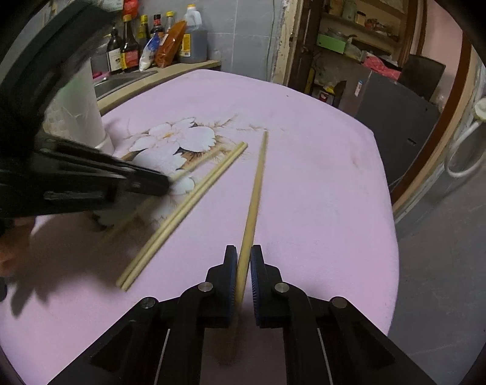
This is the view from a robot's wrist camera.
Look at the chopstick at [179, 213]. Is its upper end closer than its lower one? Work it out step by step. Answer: Ends: upper [246, 142]; lower [120, 288]
Axis, lower to upper (right, down, forward): x=0.47, y=-0.64, z=0.61
Result: No.
